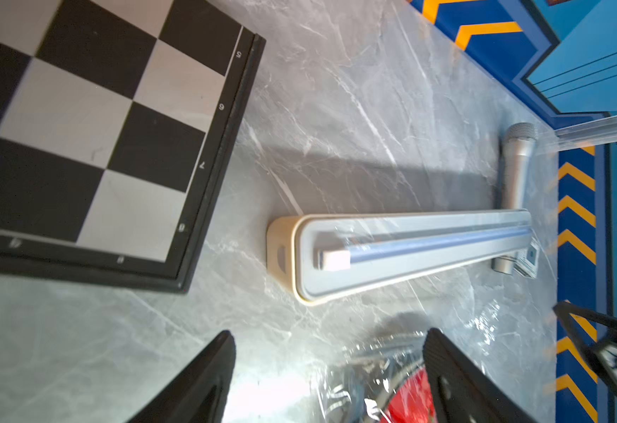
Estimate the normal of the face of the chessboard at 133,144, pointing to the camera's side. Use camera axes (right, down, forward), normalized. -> (0.46, -0.01, -0.89)
